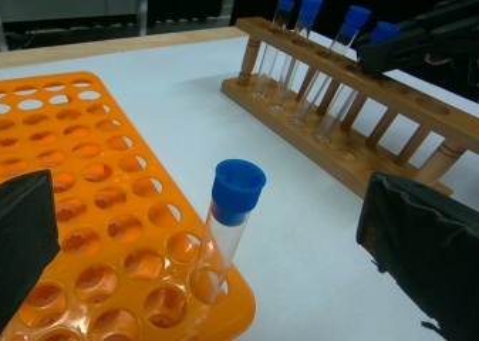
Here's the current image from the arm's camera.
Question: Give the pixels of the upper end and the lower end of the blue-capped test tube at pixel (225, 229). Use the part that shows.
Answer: (248, 162) and (199, 300)

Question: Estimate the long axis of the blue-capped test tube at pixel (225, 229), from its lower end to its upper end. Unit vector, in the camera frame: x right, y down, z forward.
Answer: x=0.25, y=-0.77, z=-0.59

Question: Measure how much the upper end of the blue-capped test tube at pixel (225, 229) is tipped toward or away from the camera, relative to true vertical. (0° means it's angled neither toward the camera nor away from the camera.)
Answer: Away by 4 degrees.

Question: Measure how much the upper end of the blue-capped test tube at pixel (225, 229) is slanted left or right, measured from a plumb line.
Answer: 0 degrees.

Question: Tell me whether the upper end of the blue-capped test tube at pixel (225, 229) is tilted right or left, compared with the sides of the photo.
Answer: Right.

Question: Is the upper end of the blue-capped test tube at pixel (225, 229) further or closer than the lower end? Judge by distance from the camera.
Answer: Closer.

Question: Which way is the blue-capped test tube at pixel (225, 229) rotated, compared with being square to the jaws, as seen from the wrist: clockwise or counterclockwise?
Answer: Clockwise.

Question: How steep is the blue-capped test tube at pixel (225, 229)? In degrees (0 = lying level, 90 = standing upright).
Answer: 86 degrees.

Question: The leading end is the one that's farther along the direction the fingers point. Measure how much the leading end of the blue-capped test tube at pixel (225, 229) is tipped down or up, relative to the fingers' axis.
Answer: Down by 68 degrees.

